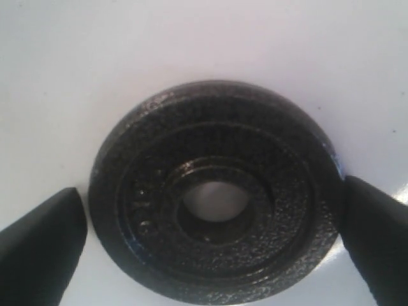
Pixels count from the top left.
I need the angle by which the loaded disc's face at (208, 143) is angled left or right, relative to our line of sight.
1 deg right
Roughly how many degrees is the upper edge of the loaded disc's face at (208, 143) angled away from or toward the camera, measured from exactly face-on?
19 deg toward
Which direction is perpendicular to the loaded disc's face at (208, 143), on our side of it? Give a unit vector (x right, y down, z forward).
x=0.01, y=0.36, z=-0.93
